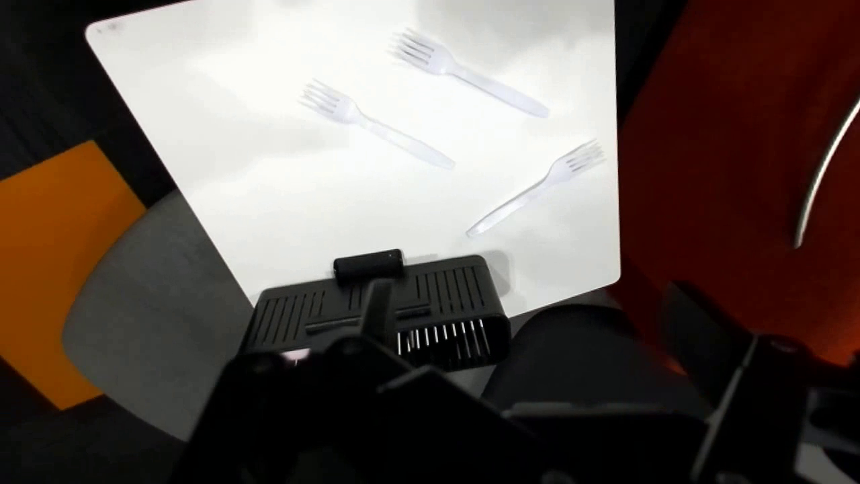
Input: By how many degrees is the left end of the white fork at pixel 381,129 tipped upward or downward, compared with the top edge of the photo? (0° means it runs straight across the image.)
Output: 27° up.
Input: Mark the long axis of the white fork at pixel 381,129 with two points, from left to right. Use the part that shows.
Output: 304,90 and 453,166
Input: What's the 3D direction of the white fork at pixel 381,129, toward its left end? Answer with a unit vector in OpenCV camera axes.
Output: [-0.87, -0.40, -0.28]
